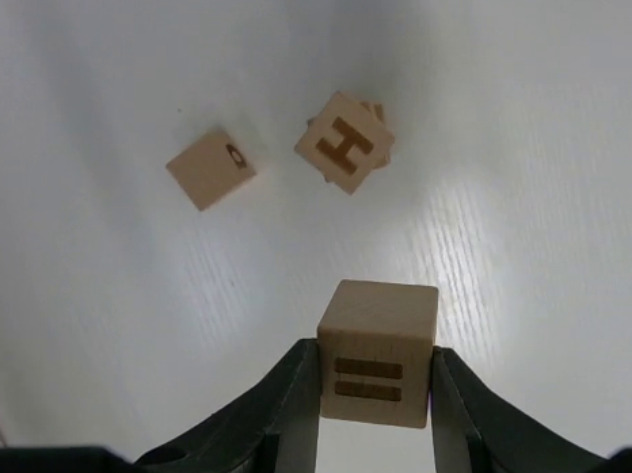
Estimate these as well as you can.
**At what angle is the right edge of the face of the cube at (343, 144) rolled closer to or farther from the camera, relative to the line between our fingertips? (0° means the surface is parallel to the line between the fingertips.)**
Closer by 2 deg

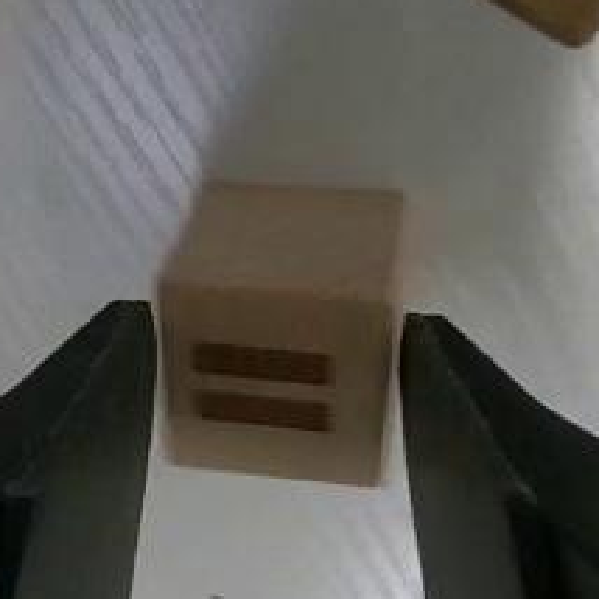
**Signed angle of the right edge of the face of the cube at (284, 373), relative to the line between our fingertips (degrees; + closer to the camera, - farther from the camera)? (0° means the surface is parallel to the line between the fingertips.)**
10

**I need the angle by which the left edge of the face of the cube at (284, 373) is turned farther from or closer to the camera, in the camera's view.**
Farther by 12 deg

